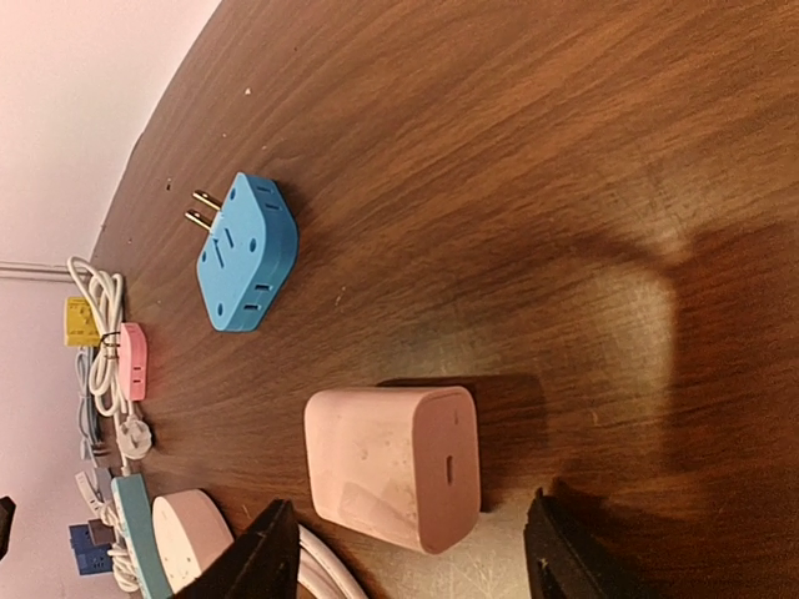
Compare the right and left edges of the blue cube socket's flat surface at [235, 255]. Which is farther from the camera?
the left edge

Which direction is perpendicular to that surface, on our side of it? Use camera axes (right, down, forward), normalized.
x=-0.66, y=-0.04, z=-0.75

